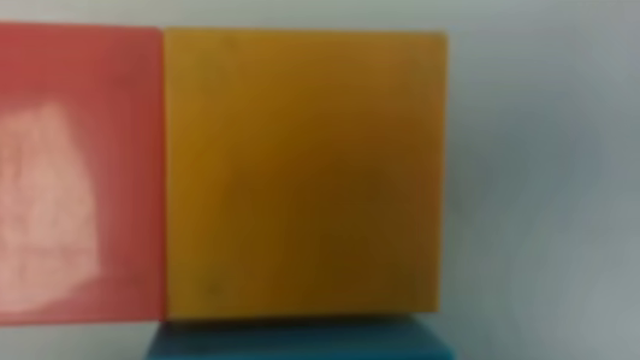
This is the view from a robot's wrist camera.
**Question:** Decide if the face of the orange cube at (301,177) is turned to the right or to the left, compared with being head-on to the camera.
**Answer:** right

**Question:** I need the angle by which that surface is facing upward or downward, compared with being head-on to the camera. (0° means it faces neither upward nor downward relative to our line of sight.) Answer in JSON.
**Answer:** {"direction": "none", "degrees": 0}

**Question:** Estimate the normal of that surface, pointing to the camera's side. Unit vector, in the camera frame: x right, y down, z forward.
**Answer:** x=0.18, y=0.00, z=-0.98

